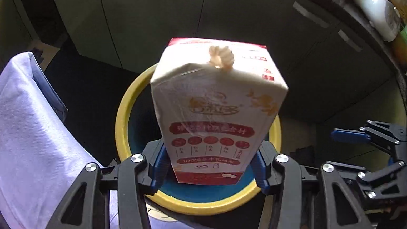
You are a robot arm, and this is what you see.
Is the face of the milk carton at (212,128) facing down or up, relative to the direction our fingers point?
down
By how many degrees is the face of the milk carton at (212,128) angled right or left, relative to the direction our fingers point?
2 deg left
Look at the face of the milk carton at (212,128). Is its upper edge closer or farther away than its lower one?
closer
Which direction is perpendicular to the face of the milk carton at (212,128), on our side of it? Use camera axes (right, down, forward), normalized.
[-0.05, 0.72, -0.69]
